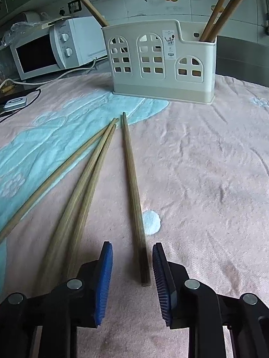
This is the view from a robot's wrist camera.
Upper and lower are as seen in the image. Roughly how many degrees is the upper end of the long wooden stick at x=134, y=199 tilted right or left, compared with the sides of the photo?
left by 7 degrees
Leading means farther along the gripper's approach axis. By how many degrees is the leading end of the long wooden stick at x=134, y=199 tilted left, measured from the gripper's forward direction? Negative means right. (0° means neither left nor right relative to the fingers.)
6
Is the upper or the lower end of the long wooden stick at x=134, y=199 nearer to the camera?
the lower end
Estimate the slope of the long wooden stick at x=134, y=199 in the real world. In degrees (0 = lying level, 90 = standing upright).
1 degree
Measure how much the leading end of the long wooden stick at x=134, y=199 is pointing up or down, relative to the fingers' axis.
up by 36 degrees
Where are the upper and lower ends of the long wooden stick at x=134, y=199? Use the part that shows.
x=123, y=112 and x=145, y=285
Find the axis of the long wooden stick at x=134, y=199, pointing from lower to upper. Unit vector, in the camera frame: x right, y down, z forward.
x=-0.10, y=-0.71, z=0.70
